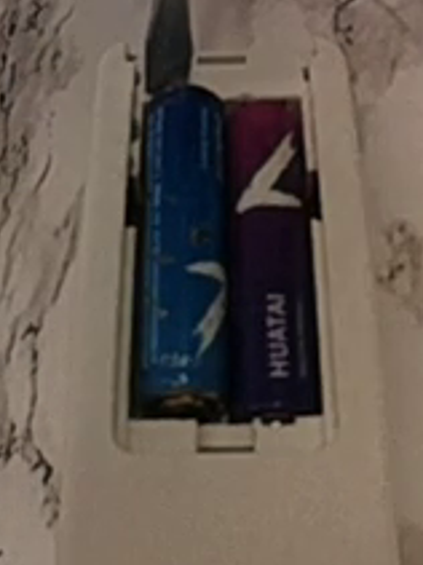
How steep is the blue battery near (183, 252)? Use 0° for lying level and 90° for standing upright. 1°
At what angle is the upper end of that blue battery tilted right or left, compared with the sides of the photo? Right by 1°
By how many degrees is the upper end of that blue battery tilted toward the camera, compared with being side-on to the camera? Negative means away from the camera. -30
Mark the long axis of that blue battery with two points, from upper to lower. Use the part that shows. (186, 86) and (181, 418)
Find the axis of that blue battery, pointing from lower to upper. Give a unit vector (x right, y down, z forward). x=0.00, y=-0.89, z=0.45
